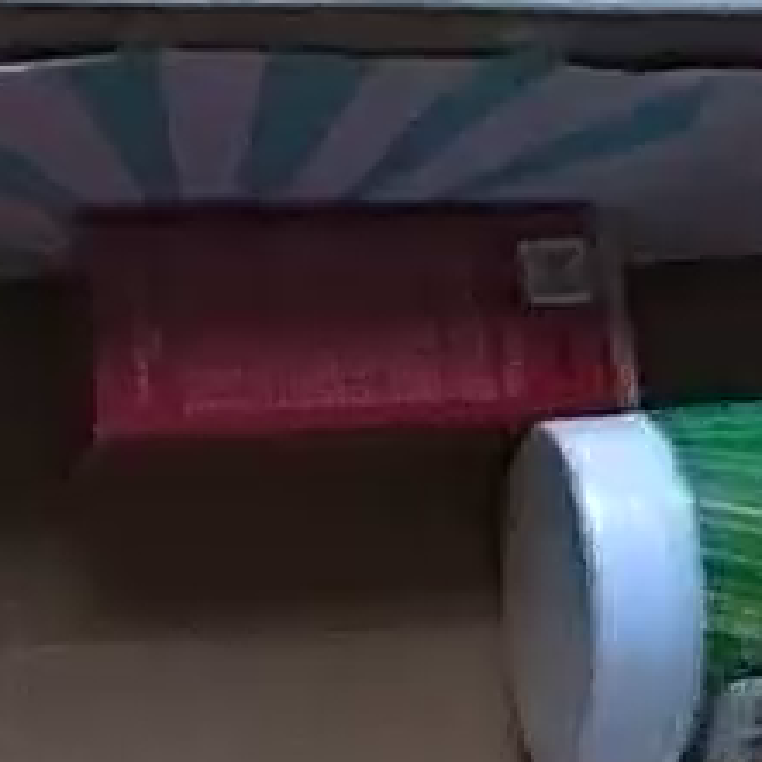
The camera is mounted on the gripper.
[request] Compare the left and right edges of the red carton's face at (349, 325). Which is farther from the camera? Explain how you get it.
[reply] Normal (right, down, forward): (0.26, -0.30, -0.92)
Result: right
